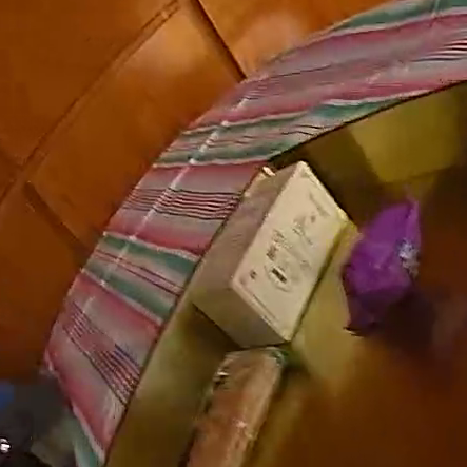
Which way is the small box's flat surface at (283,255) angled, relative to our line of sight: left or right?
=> Right
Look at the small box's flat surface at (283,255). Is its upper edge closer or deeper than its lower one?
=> Deeper
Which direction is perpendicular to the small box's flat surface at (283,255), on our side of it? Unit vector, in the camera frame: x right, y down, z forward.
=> [0.52, -0.25, -0.82]
